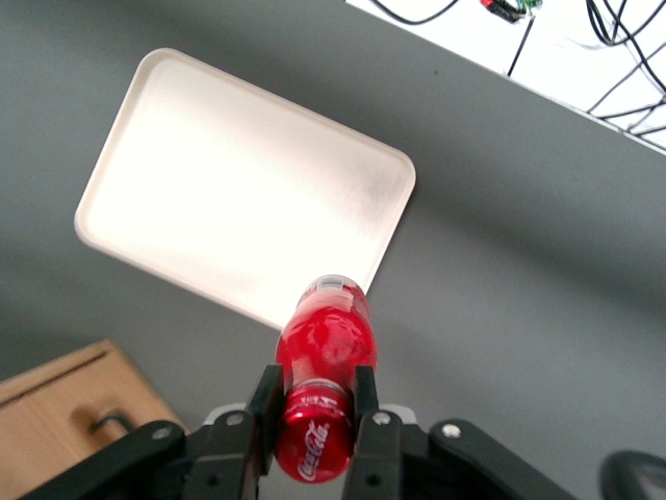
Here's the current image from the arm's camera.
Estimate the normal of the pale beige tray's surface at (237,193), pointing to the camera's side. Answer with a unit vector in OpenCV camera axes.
(0.01, 0.03, -1.00)

